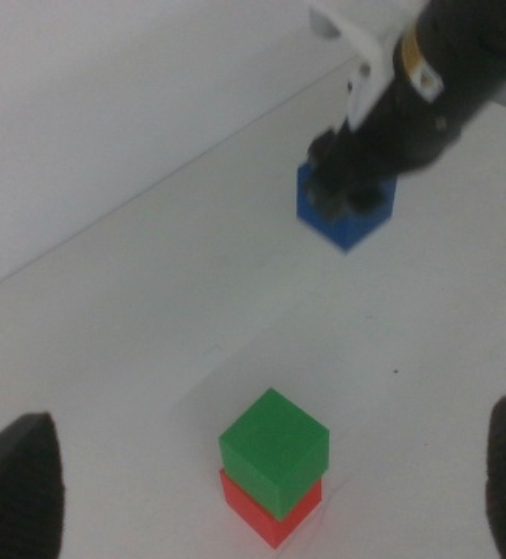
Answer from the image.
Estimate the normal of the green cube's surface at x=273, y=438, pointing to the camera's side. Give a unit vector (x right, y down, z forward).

x=-0.07, y=-0.55, z=-0.83

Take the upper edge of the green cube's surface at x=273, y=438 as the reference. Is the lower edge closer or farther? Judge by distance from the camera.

Closer.

